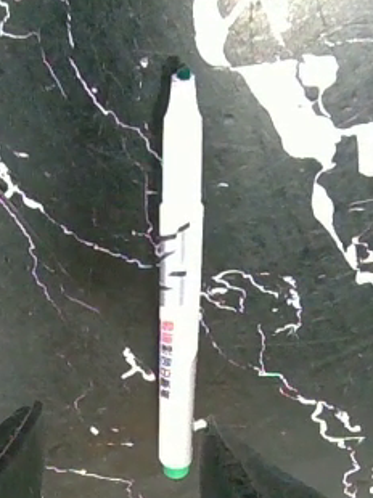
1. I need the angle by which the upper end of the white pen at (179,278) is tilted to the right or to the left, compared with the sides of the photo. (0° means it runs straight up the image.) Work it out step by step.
Ends: upper (183,68); lower (175,478)
Result: right by 1 degree
